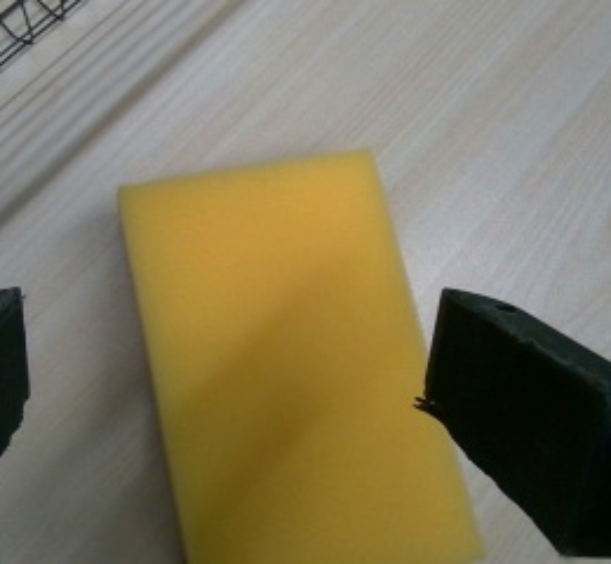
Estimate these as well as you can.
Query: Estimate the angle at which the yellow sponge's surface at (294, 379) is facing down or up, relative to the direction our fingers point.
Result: 26° up
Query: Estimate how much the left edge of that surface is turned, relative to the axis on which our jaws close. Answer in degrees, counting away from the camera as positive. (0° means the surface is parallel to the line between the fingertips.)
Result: -5
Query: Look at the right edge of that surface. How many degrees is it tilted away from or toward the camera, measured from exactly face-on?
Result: 17° away
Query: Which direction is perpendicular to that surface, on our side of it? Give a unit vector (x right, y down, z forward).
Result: (0.31, -0.15, -0.94)
